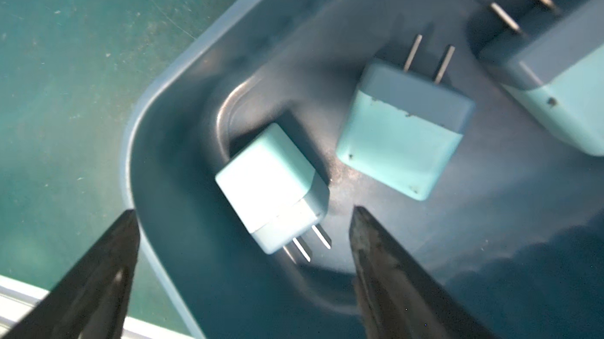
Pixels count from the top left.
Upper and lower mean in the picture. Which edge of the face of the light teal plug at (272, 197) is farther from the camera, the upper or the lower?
Lower.
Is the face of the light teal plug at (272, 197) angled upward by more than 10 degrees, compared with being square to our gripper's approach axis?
Yes.
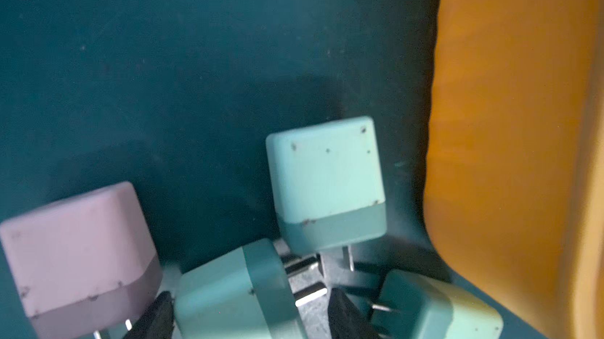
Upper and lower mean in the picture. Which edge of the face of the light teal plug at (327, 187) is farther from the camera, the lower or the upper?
Lower.
